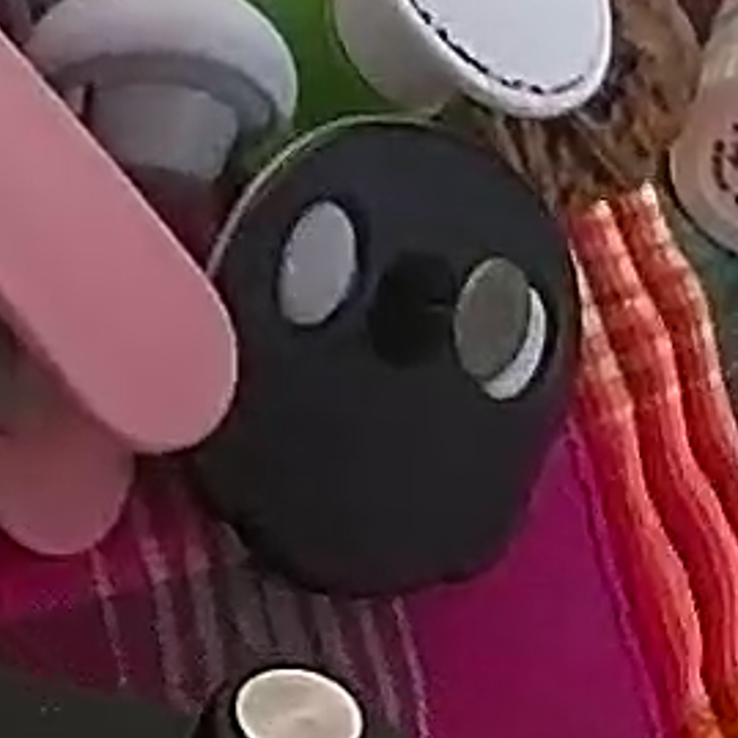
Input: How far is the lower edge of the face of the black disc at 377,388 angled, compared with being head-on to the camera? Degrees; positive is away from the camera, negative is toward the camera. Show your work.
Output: Normal (right, down, forward): x=0.61, y=0.07, z=-0.79
Result: 6
